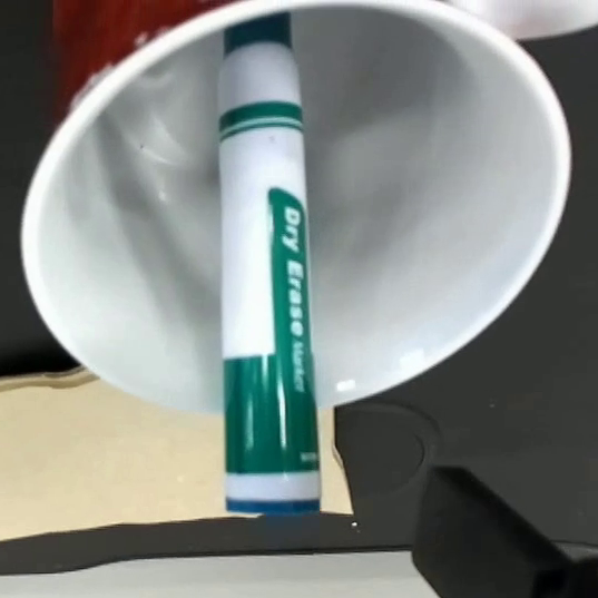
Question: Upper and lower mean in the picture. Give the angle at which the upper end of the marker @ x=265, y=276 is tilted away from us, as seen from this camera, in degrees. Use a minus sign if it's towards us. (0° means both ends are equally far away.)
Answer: 9

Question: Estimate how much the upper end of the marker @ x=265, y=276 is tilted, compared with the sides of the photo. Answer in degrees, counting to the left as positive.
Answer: 2

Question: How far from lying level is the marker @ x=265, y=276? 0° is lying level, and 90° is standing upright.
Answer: 49°

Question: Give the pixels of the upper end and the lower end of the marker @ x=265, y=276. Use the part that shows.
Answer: x=256, y=18 and x=273, y=513

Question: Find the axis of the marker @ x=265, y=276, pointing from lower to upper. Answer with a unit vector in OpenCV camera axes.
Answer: x=-0.05, y=-0.99, z=0.12

